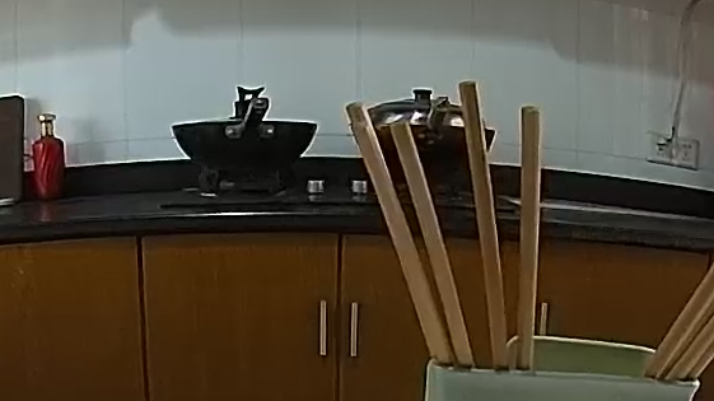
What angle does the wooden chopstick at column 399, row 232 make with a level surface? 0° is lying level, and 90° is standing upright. 59°.
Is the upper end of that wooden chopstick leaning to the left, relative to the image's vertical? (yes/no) Yes.
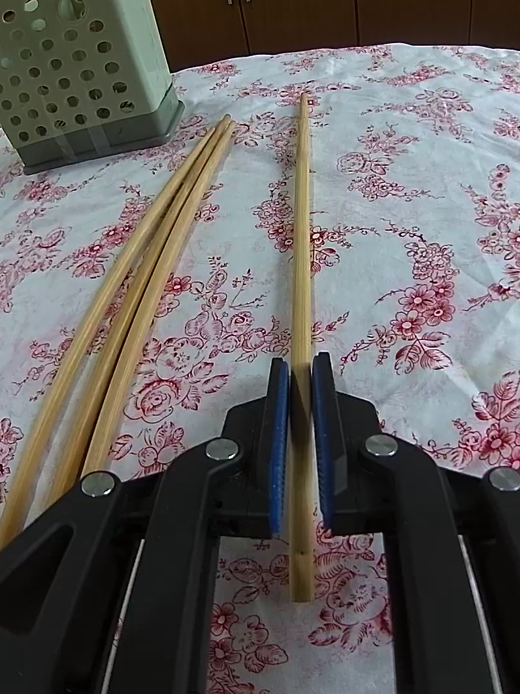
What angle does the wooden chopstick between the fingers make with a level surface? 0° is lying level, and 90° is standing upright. 1°.
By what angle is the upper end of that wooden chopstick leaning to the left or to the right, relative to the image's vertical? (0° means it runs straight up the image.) 0°.
